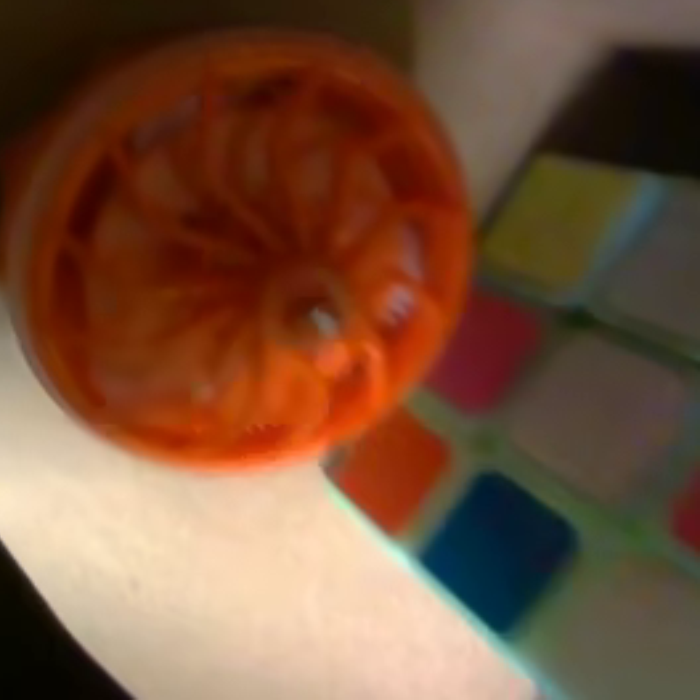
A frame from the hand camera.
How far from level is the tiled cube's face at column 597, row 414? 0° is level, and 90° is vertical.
86 degrees
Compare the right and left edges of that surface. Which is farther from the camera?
left
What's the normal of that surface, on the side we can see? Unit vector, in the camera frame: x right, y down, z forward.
[-0.66, -0.35, -0.66]
